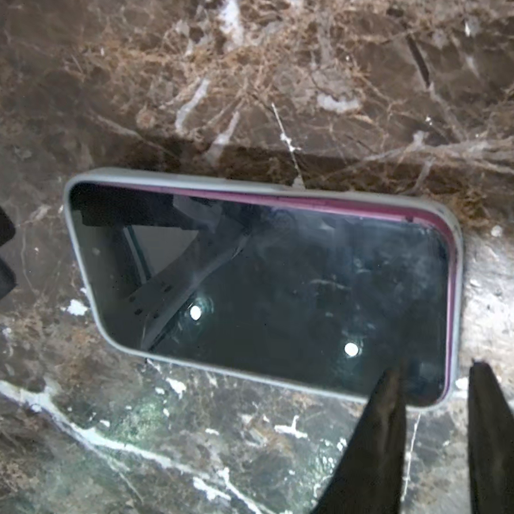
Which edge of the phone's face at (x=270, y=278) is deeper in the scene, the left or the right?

The left edge

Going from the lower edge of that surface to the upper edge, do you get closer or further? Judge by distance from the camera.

Closer

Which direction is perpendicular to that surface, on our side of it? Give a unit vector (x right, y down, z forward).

x=-0.56, y=0.42, z=-0.71

